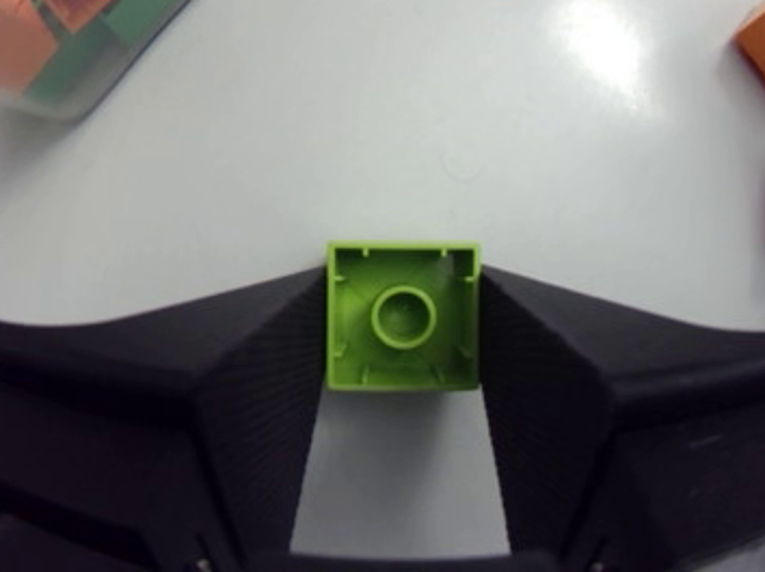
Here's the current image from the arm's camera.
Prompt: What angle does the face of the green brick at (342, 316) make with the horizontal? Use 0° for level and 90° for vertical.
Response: 2 deg

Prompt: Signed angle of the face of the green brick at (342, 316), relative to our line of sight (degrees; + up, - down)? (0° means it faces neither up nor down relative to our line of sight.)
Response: -9

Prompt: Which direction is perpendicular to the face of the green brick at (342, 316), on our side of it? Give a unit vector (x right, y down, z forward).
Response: x=-0.01, y=0.09, z=-1.00

